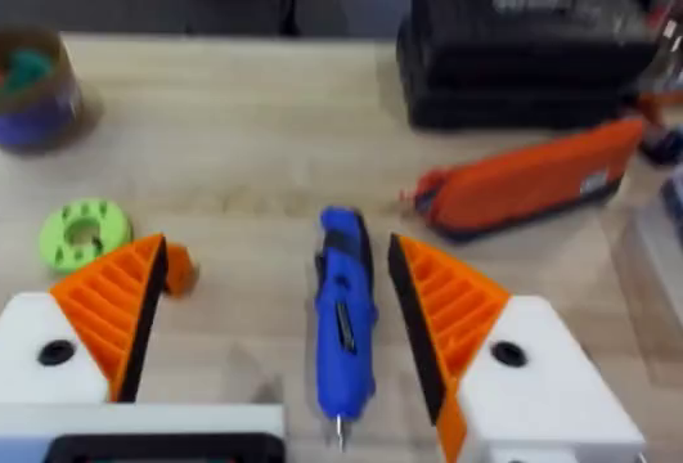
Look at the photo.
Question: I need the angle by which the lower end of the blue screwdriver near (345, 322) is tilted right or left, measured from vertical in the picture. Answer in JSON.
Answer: {"direction": "left", "degrees": 1}

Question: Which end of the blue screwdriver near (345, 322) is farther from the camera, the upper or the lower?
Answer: upper

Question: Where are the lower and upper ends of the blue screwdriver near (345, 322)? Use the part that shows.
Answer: (344, 449) and (346, 207)

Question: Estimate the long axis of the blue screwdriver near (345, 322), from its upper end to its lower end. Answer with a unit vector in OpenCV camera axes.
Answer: x=-0.01, y=0.83, z=-0.55

